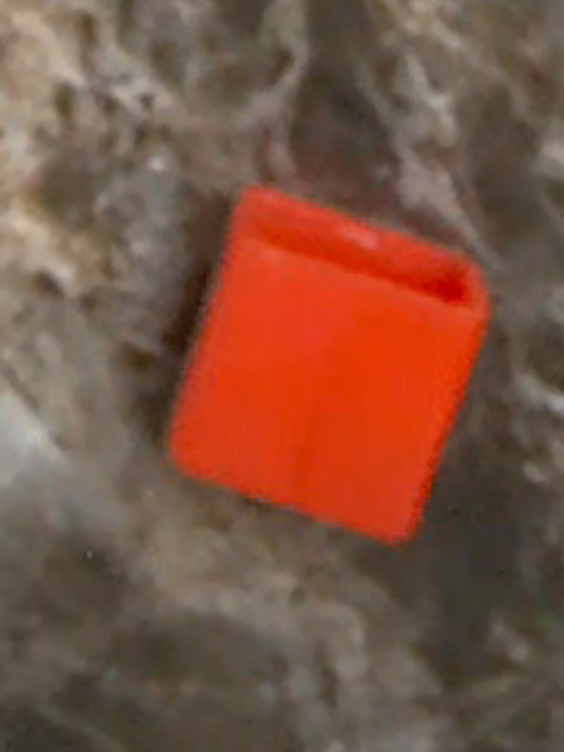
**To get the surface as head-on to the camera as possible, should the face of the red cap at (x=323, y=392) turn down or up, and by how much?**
Turn it 32 degrees up.

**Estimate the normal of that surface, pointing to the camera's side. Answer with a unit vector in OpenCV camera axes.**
[-0.04, 0.52, -0.85]

